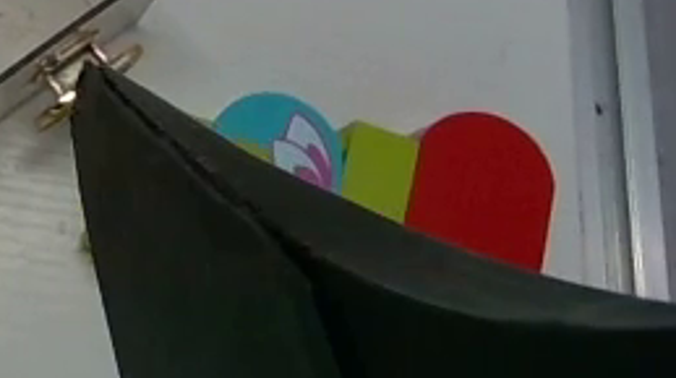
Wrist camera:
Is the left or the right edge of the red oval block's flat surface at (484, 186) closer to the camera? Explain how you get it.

Normal (right, down, forward): [0.35, -0.18, -0.92]
Result: The left edge.

